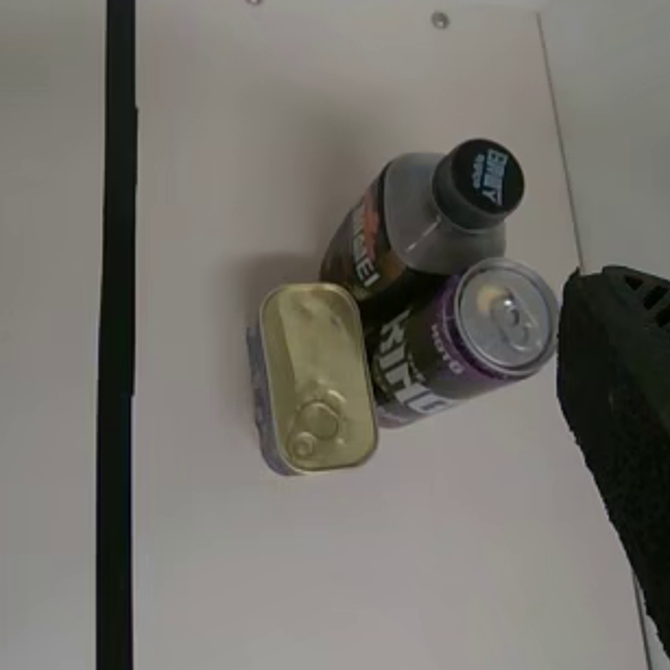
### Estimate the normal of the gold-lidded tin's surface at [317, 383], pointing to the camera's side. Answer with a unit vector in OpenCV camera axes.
[0.23, -0.21, -0.95]

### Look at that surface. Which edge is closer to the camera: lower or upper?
The lower edge

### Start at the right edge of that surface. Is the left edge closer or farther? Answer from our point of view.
Closer

